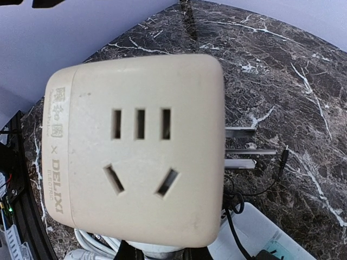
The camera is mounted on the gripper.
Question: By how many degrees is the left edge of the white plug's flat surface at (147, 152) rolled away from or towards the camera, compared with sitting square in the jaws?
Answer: 7 degrees away

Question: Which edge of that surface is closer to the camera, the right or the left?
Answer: right

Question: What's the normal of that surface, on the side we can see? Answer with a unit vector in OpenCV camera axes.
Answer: (-0.11, -0.10, -0.99)

